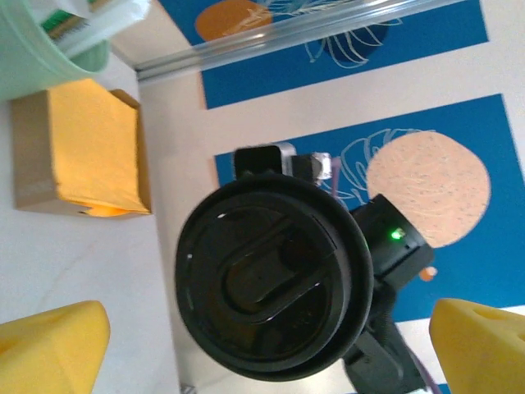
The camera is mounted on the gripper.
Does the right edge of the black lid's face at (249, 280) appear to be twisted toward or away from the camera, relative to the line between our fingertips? toward
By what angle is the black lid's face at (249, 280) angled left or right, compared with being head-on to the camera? left by 21°
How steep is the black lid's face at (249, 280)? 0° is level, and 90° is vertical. 81°
